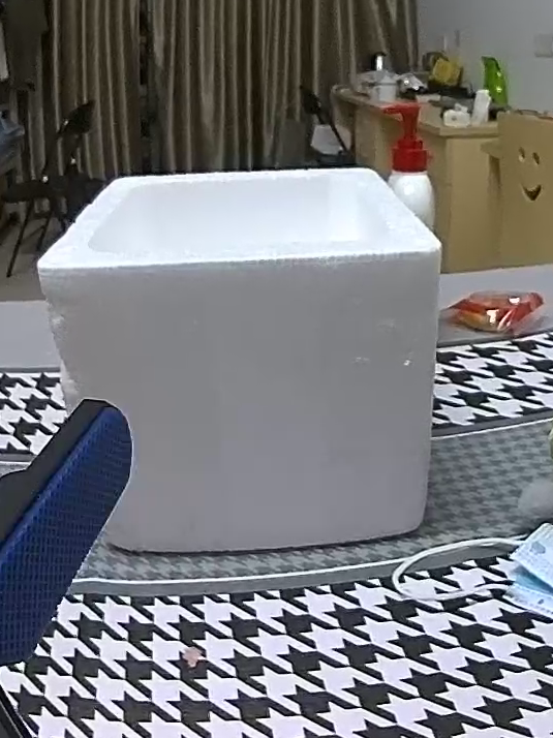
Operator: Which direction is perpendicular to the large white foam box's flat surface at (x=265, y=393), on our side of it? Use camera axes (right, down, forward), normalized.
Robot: (0.04, 0.48, -0.88)
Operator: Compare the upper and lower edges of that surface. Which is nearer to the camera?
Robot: The upper edge.
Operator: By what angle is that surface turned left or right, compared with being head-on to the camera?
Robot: Right by 2°.
